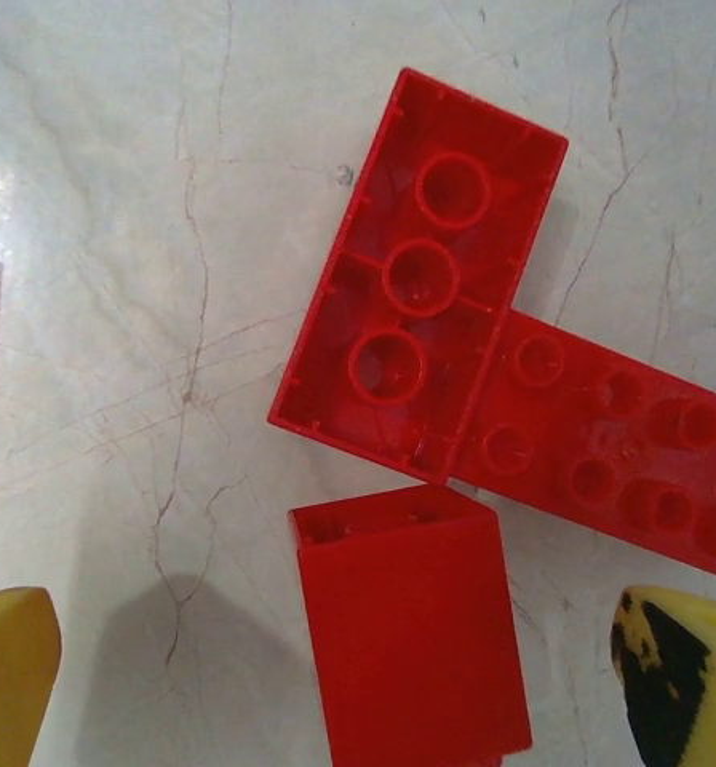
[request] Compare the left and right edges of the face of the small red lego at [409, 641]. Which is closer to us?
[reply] the left edge
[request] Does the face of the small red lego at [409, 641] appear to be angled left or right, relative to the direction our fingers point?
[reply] right
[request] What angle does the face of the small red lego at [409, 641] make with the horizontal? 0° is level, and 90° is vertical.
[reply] 3°
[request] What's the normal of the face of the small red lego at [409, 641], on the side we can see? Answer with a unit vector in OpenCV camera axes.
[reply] x=0.19, y=-0.05, z=-0.98
